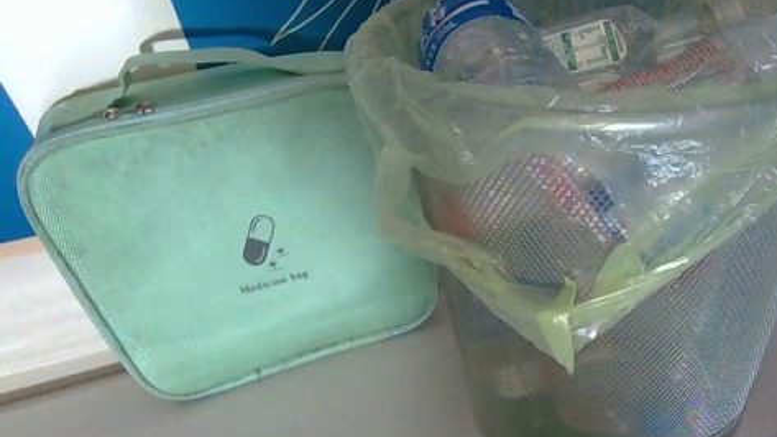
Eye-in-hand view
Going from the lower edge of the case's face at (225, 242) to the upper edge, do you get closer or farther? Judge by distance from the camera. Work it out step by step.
Normal (right, down, forward): x=0.26, y=0.42, z=-0.87
Result: closer
